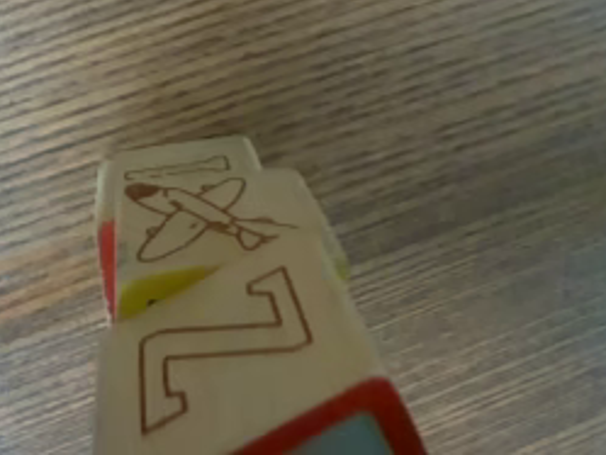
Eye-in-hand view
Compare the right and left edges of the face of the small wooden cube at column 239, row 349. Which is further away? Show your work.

Normal (right, down, forward): (-0.18, -0.84, -0.51)
Result: the left edge

